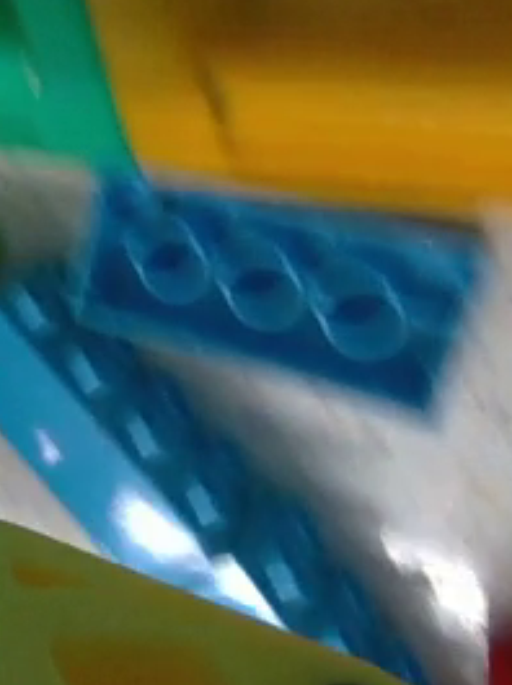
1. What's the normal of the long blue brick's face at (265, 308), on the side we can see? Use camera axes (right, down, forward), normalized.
(-0.17, 0.34, -0.93)
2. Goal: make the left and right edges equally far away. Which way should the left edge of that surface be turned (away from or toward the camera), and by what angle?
turn it 10 deg toward the camera
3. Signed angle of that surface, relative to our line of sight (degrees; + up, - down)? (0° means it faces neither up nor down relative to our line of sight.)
-18
